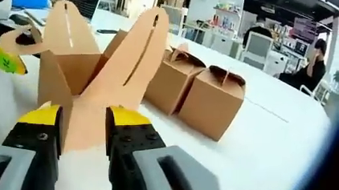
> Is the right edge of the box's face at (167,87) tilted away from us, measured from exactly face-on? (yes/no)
no
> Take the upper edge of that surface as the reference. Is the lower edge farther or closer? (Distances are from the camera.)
farther
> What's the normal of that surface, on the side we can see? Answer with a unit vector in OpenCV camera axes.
[-0.49, 0.22, -0.84]
